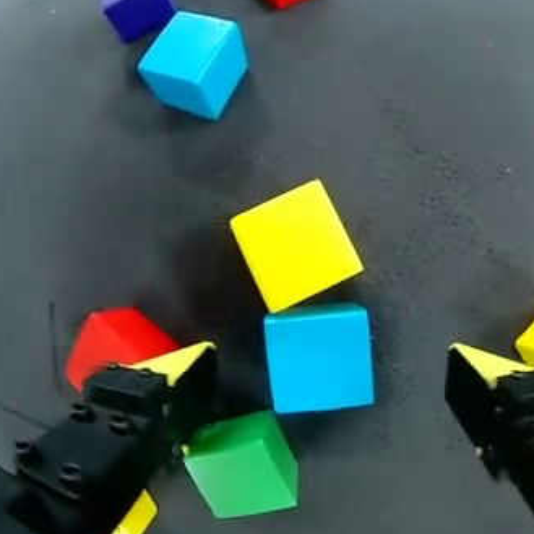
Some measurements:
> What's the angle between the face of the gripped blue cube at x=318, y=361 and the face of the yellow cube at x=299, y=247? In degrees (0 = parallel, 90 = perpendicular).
2°
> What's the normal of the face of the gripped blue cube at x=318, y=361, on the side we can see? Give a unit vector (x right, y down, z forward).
(-0.09, 0.00, -1.00)
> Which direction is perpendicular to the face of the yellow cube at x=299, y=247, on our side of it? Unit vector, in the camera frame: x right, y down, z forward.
(-0.12, 0.00, -0.99)
